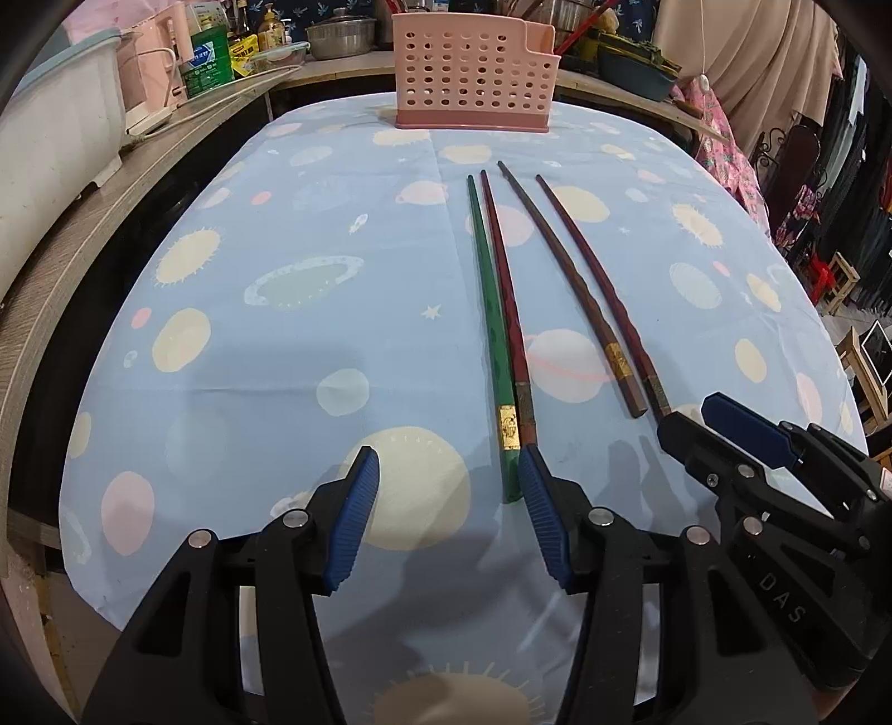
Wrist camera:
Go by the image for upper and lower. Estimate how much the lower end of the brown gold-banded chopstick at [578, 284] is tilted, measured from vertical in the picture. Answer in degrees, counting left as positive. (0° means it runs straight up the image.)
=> -29
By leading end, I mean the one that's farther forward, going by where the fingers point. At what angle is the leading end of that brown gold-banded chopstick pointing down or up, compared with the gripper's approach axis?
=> 43 degrees up.
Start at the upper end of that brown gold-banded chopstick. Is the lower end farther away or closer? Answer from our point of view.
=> Closer.
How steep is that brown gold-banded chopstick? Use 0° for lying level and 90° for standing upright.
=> 0 degrees.
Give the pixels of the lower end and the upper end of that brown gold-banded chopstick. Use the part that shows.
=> [641, 415] and [498, 161]
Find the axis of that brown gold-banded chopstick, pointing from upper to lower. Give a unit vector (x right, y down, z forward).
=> [0.19, 0.84, -0.51]
